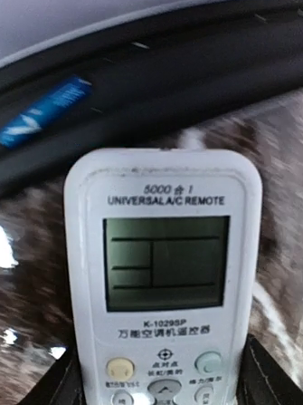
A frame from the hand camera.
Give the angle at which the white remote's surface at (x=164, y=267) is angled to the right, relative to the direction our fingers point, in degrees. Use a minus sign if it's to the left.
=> 9
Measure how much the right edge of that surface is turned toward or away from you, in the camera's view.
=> Away from me by 10 deg.
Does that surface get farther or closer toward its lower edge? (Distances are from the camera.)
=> Farther.
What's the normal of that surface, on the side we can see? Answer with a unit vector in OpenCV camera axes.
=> x=0.13, y=0.14, z=-0.98
